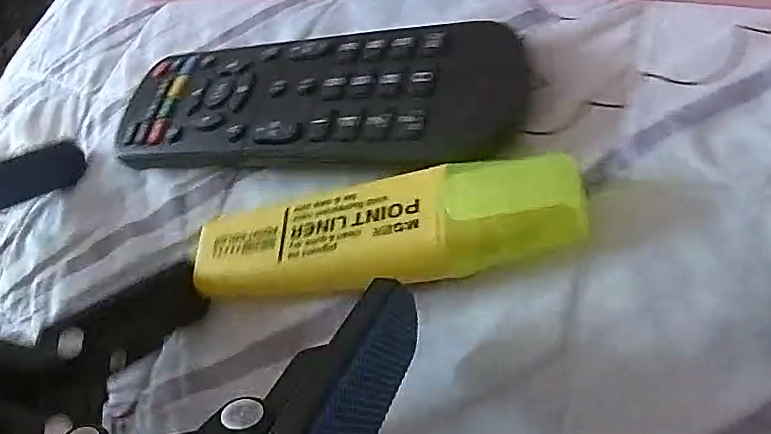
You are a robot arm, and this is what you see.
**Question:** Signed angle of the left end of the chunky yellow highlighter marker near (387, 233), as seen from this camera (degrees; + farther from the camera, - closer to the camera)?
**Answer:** 24

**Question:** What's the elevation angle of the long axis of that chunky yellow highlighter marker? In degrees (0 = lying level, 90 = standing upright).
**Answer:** 0°.

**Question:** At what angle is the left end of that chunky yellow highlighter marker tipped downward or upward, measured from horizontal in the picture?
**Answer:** 11° down.

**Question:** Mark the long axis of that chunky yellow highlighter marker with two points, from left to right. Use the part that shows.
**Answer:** (191, 268) and (584, 193)

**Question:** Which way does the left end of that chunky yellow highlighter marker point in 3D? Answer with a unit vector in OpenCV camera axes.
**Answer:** (-0.91, 0.19, 0.37)

